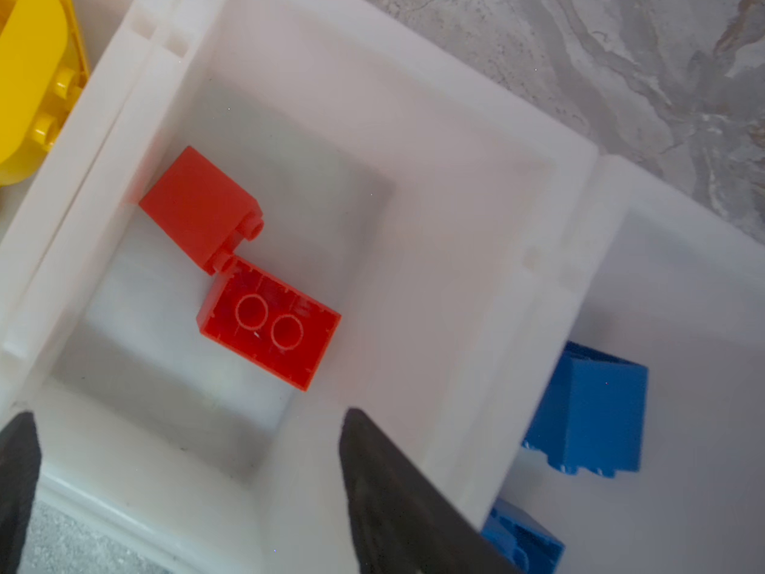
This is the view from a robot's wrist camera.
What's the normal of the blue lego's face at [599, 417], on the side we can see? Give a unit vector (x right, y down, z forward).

[0.47, 0.14, -0.87]

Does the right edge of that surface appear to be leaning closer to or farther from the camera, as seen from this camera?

Farther from the camera

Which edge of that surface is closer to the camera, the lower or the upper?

The upper edge

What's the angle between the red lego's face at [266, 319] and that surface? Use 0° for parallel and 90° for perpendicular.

2 degrees

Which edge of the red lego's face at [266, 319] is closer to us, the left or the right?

The left edge

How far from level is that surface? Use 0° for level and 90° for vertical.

2 degrees

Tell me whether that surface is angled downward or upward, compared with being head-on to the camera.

Downward

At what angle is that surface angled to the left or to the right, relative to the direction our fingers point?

0 degrees

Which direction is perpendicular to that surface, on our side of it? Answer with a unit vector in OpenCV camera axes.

[0.44, 0.14, -0.89]

